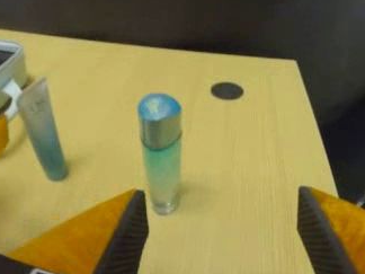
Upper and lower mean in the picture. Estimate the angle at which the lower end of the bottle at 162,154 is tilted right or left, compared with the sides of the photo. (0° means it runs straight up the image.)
right by 4 deg
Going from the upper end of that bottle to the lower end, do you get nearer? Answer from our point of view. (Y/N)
N
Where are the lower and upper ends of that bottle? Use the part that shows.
166,214 and 159,94
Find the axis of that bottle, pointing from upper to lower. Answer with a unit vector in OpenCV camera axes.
x=-0.01, y=0.72, z=0.70
